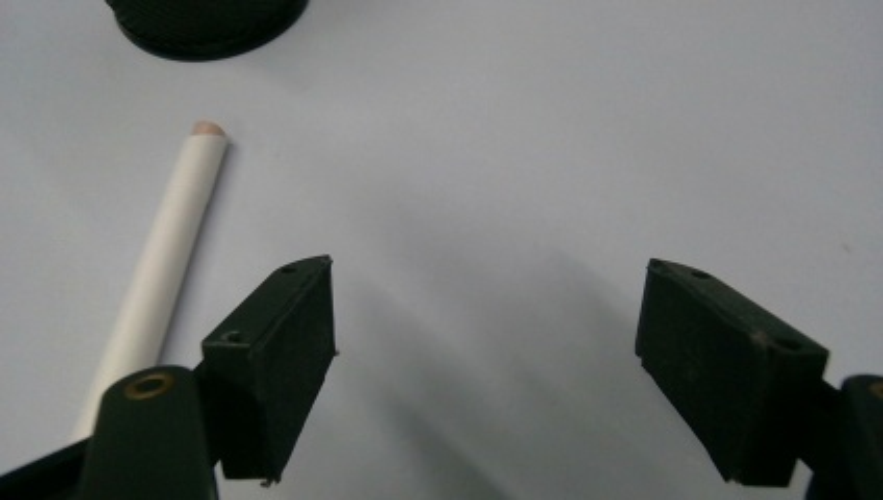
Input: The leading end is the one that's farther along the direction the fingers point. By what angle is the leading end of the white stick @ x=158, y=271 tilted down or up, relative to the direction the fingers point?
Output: 48° up
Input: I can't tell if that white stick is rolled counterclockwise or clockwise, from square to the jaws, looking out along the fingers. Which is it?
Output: Clockwise
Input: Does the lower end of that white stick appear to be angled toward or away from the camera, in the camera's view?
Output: Toward
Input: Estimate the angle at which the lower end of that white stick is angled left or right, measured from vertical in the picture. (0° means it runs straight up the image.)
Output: 21° left
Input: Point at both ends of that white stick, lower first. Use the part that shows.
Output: x=93, y=439 and x=215, y=124
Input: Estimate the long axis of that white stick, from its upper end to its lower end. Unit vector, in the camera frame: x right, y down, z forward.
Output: [-0.11, 0.91, -0.40]
